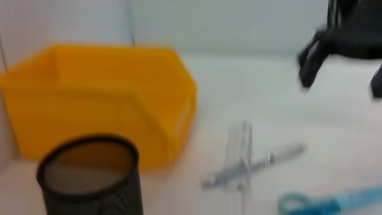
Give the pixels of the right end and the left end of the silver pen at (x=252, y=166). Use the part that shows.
(x=305, y=146) and (x=201, y=186)

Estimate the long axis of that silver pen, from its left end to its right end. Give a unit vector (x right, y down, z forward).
(0.85, -0.23, 0.48)

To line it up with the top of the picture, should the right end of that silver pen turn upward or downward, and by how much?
turn it 21 deg down

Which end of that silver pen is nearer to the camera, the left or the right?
left

